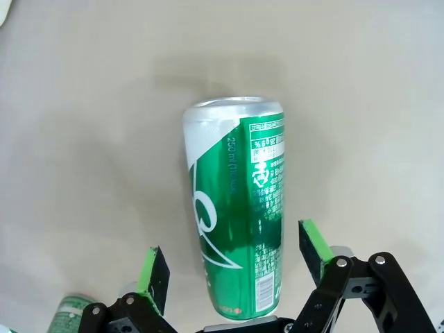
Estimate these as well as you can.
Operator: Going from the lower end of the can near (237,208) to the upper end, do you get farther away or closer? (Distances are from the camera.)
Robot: closer
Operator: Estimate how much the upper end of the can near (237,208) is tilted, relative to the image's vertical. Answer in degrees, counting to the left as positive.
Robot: 4
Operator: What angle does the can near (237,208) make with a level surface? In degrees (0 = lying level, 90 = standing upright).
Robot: 4°
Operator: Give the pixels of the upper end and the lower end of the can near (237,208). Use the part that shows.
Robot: (228,97) and (245,319)
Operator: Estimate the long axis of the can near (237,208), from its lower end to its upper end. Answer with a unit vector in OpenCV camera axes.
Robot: [-0.09, -0.97, -0.24]
